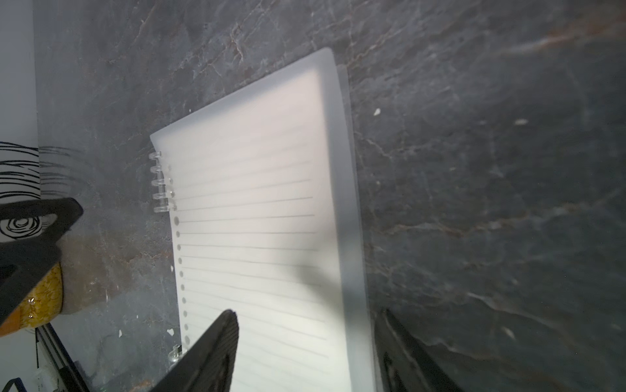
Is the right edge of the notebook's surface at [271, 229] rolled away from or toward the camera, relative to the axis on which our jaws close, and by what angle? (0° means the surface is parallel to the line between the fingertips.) 30° toward the camera
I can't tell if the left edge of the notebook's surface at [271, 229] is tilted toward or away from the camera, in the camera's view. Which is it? away from the camera
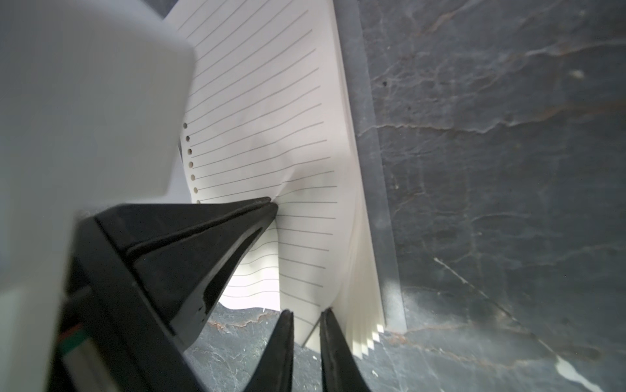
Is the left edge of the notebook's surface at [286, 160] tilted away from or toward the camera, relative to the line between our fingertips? away from the camera
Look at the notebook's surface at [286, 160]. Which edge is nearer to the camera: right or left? the right edge
